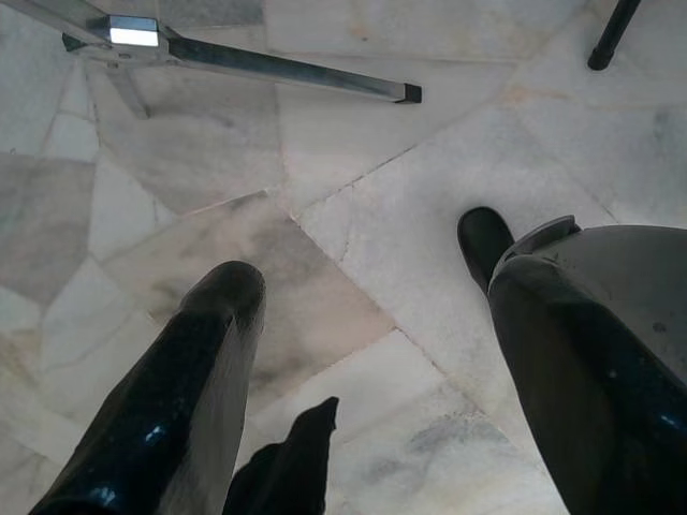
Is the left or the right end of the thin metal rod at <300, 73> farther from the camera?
Right.
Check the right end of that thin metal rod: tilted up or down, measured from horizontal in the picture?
Down.
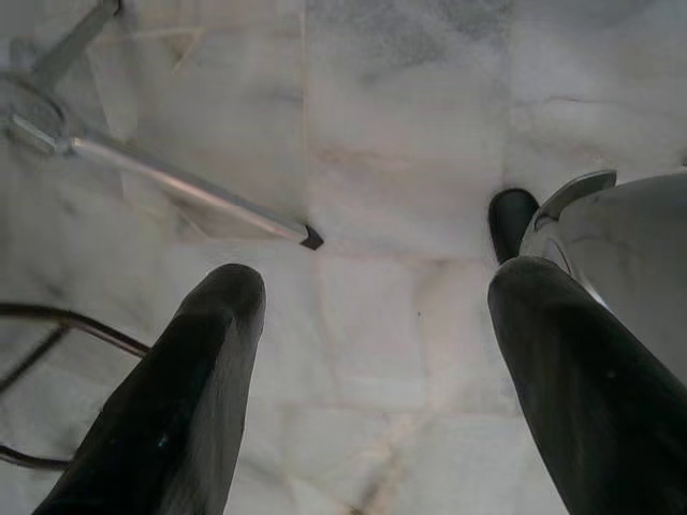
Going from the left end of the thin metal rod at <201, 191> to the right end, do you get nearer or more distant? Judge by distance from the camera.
More distant.
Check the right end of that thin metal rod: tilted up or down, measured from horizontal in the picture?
Down.
